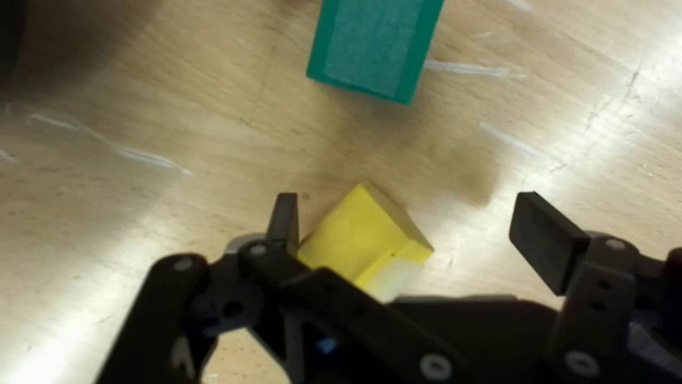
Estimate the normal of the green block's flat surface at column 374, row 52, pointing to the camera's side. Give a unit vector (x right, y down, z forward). x=0.03, y=0.30, z=-0.95
